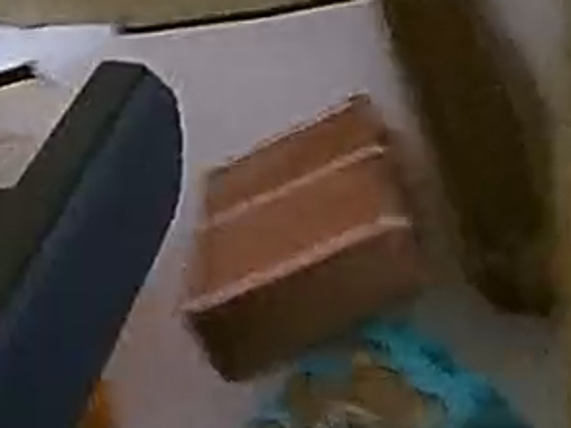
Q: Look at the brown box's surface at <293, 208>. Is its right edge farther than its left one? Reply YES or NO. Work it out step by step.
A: Normal (right, down, forward): (-0.48, -0.81, -0.35)
Result: NO
